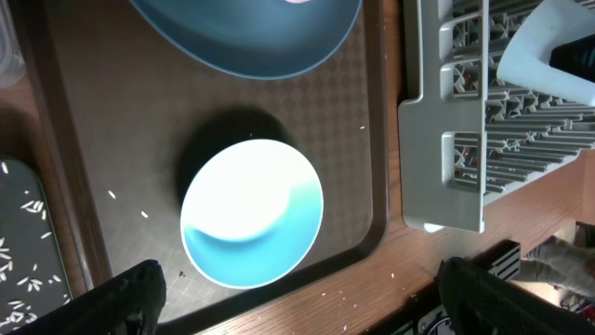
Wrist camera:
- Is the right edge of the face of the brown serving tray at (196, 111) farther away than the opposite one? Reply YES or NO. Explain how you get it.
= Normal (right, down, forward): [0.51, 0.13, -0.85]
Result: YES
